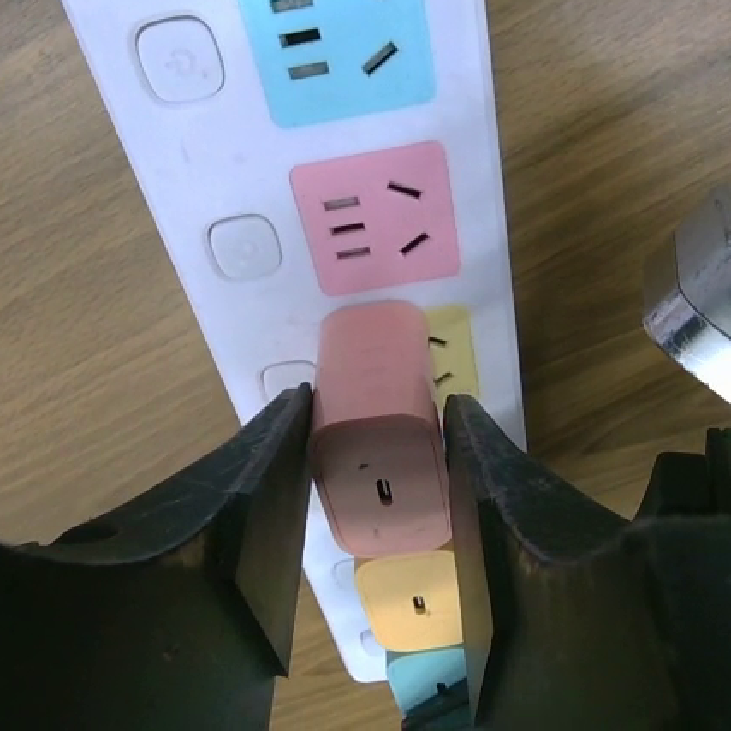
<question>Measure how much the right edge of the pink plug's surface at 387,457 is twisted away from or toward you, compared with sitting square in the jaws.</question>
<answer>4 deg away</answer>
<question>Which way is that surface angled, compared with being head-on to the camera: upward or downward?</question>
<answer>down</answer>
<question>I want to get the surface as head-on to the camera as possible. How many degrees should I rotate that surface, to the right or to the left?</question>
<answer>turn it 3 deg left</answer>
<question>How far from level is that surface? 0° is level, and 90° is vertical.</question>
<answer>4 deg</answer>
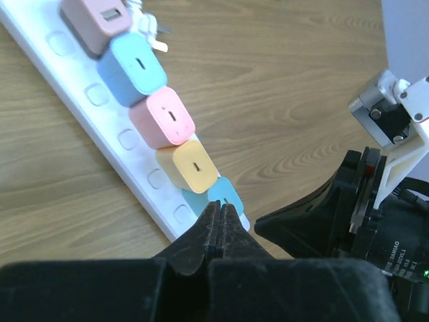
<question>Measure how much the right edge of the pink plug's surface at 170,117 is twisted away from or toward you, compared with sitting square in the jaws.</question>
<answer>39 deg away</answer>
